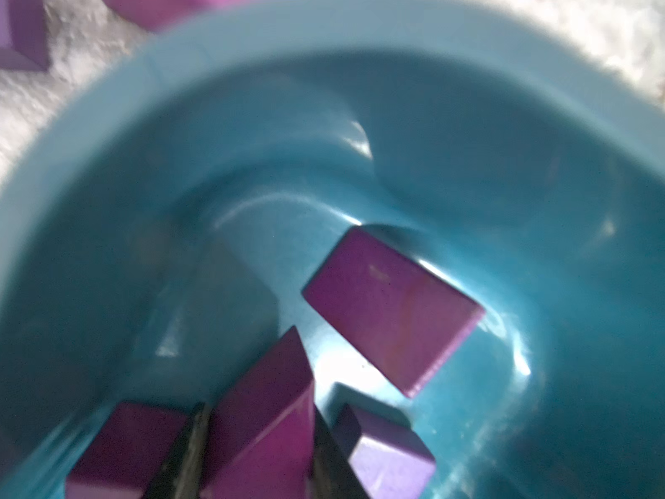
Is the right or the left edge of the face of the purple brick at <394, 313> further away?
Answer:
left
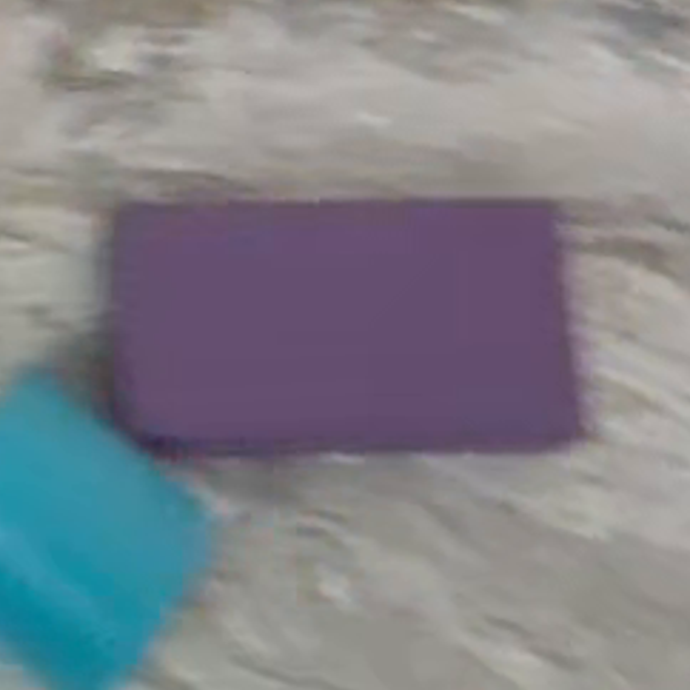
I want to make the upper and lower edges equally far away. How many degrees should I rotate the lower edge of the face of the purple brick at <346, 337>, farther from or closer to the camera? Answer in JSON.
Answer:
{"turn": "farther", "degrees": 10}
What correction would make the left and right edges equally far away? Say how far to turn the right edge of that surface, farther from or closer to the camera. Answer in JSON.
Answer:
{"turn": "closer", "degrees": 13}
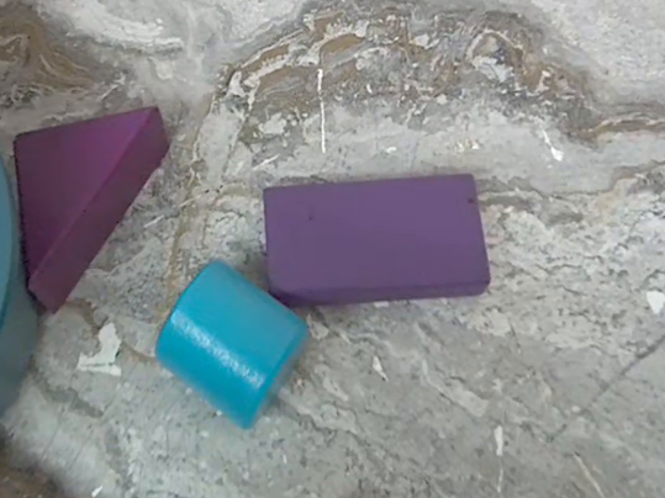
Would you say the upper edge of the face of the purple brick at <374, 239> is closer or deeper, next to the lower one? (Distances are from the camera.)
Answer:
deeper
